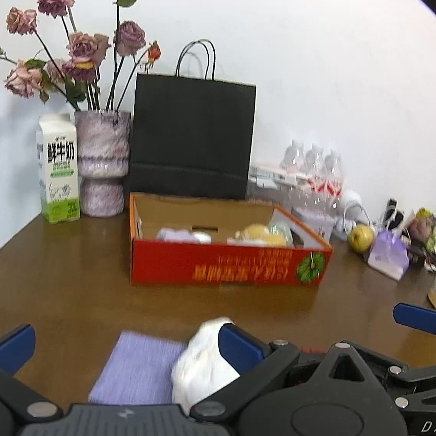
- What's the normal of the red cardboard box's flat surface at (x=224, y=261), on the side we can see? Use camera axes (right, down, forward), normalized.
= [0.28, 0.38, -0.88]
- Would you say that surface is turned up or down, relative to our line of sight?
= down
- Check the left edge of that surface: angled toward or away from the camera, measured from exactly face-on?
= toward
